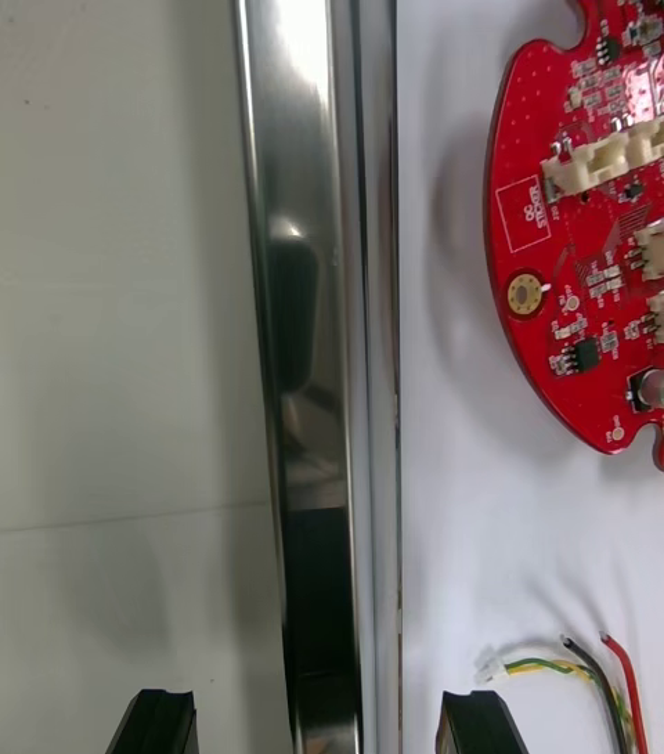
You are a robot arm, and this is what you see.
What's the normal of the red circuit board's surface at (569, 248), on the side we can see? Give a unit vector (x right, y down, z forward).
(0.25, 0.12, -0.96)
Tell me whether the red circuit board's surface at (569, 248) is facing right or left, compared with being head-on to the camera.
right
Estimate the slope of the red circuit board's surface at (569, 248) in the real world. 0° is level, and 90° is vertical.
9°
